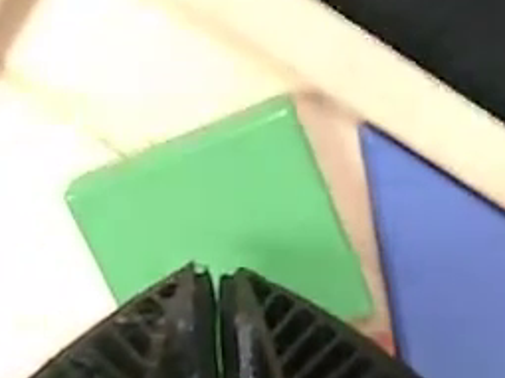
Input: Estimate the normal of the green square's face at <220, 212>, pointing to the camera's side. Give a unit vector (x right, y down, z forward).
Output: x=-0.03, y=0.32, z=-0.95
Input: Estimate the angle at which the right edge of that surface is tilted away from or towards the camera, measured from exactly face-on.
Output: towards by 4 degrees
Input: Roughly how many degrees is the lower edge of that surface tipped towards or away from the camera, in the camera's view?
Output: away by 20 degrees
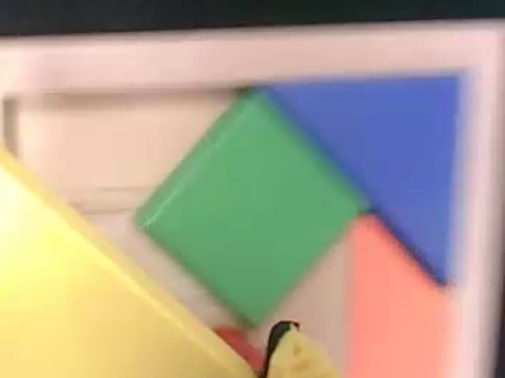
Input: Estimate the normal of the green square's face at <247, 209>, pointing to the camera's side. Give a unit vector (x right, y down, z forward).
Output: x=0.44, y=0.11, z=-0.89
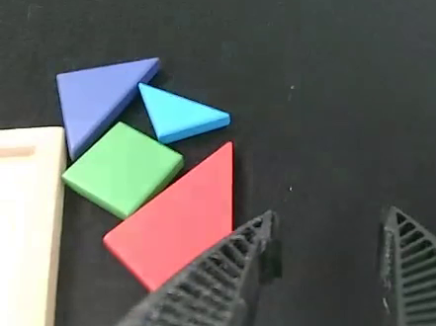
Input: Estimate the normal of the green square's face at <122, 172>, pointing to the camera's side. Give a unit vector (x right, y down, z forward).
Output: x=-0.05, y=-0.45, z=-0.89
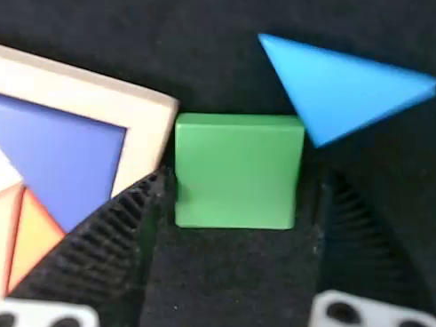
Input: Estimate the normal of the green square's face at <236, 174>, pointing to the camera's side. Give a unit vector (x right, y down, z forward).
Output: x=0.00, y=0.48, z=-0.88
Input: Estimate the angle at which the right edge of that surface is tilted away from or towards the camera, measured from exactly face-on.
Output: away by 3 degrees
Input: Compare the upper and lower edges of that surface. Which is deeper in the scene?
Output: lower
